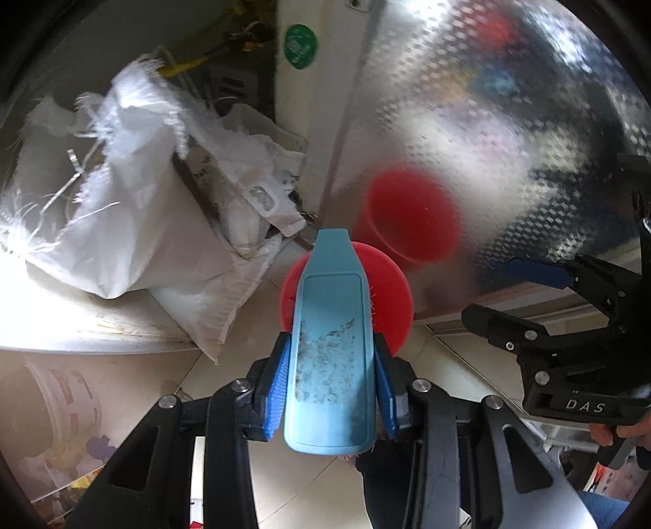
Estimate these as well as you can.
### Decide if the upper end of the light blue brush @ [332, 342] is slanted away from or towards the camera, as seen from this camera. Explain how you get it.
Ends: upper [335, 229]; lower [329, 454]
Axis, lower to upper (right, down, forward): x=0.04, y=-0.85, z=0.53
Result: Away

